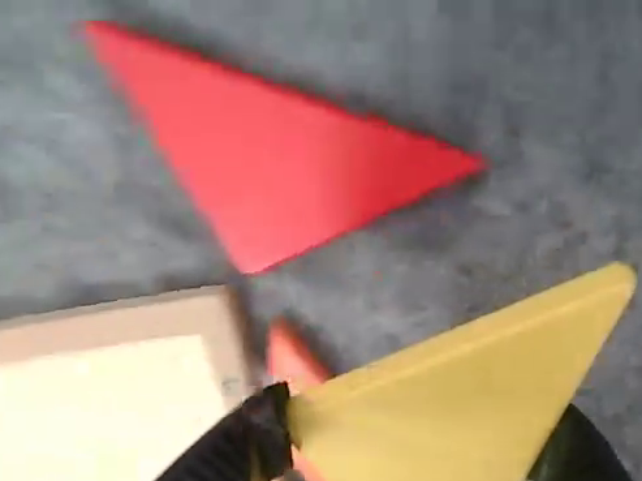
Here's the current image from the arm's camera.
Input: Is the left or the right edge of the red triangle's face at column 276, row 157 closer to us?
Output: right
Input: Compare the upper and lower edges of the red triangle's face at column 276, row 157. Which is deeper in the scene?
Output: lower
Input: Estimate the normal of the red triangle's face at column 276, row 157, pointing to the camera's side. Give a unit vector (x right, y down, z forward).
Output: x=-0.14, y=0.28, z=-0.95
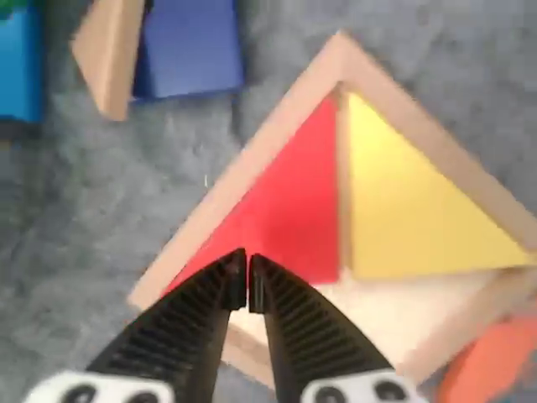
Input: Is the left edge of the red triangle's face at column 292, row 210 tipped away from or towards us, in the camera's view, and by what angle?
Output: towards by 4 deg
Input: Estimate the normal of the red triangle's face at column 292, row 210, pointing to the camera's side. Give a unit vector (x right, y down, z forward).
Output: x=0.01, y=0.27, z=-0.96
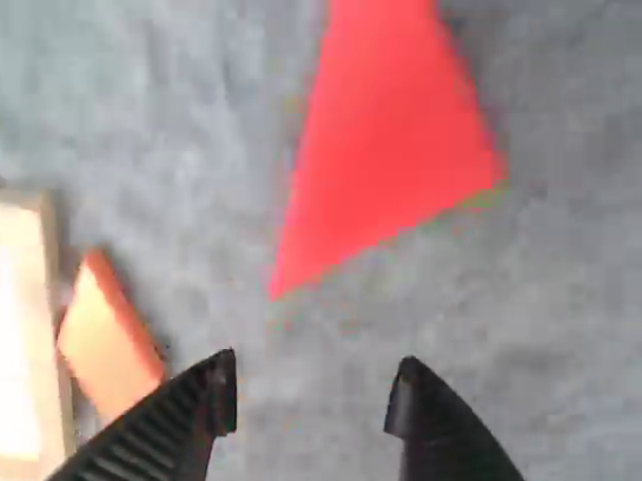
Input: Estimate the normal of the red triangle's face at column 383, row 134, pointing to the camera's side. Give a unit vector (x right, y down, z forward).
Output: x=-0.03, y=0.49, z=-0.87
